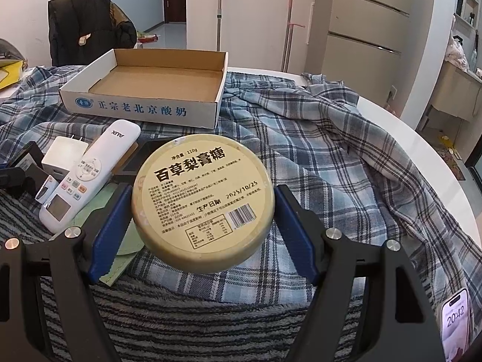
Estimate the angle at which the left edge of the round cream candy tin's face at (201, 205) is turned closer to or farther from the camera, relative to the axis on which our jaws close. farther by 1°
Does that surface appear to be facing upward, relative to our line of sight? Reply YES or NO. YES
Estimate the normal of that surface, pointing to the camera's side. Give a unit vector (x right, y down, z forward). (0.12, -0.47, -0.88)
